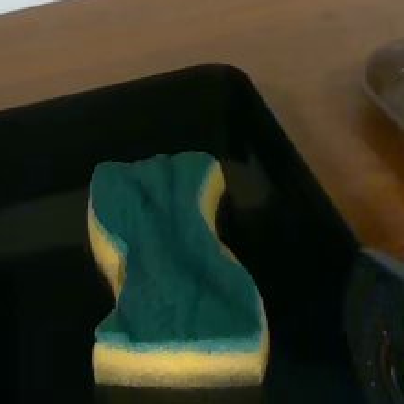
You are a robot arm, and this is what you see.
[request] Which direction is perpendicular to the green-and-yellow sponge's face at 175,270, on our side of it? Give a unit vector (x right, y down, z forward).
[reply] [-0.06, -0.72, -0.69]
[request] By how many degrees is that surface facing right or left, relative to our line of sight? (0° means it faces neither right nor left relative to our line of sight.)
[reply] 6° left
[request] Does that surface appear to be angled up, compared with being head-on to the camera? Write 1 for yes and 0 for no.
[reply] 1
